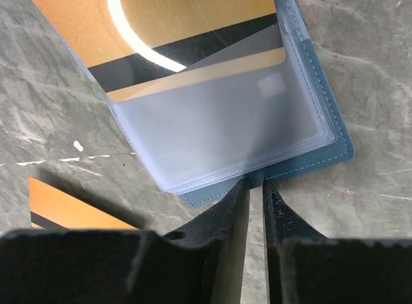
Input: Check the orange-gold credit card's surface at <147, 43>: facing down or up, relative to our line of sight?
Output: Down
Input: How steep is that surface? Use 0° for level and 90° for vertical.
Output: 15°
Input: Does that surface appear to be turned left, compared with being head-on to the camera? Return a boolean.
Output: True
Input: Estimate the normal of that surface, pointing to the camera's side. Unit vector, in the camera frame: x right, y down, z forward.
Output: x=-0.19, y=0.63, z=-0.76
